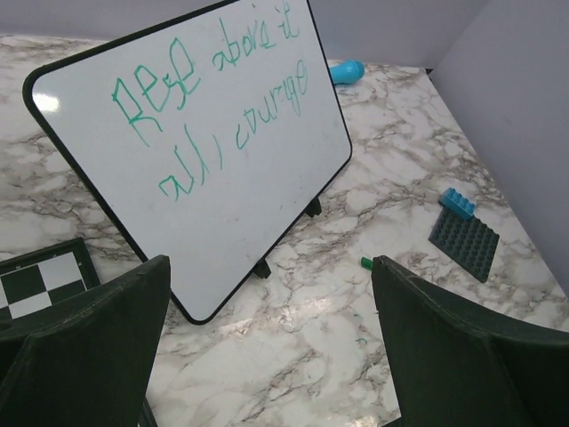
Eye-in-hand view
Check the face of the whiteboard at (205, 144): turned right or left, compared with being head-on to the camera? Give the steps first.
Normal (right, down, forward): (0.75, 0.05, -0.66)
Result: right
